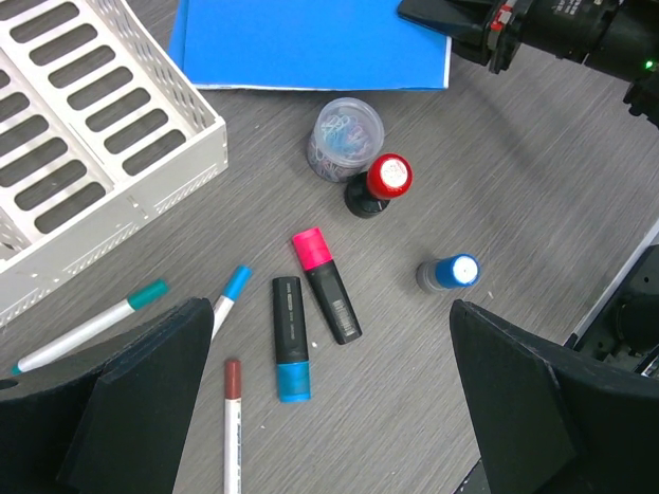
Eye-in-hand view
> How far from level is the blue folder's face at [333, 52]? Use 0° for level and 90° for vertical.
23°
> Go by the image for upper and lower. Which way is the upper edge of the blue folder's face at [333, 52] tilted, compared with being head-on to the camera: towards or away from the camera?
Away
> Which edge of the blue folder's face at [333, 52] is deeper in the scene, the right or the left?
Left
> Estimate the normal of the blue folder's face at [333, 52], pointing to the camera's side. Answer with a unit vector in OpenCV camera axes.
x=-0.17, y=-0.11, z=-0.98
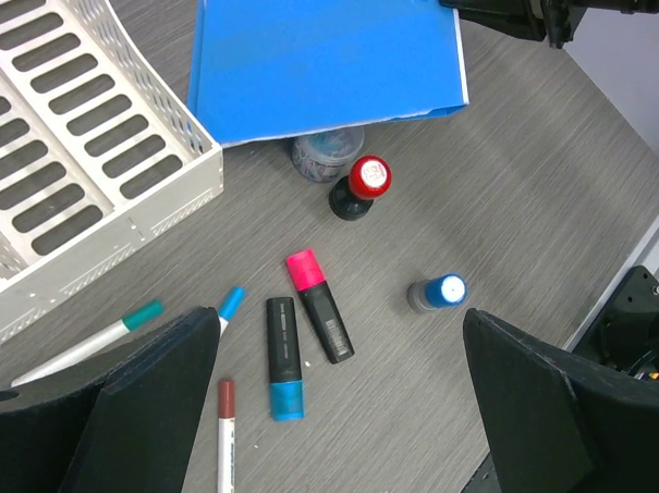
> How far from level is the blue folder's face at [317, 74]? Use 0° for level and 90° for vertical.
30°
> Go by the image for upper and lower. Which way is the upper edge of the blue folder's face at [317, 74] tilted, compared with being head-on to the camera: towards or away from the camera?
Away
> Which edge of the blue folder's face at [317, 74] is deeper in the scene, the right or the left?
Left
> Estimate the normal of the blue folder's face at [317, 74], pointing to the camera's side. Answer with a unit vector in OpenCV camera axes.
x=-0.28, y=-0.30, z=-0.91
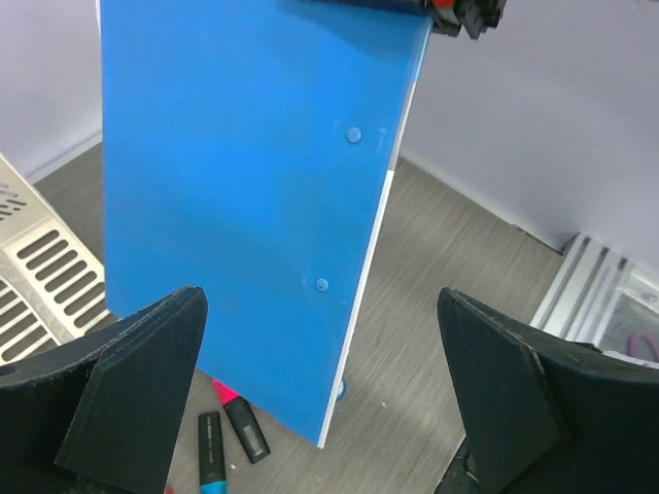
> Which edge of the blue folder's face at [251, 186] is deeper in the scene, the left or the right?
Left
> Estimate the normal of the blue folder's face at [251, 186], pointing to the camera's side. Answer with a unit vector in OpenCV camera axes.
x=-0.47, y=0.20, z=-0.86
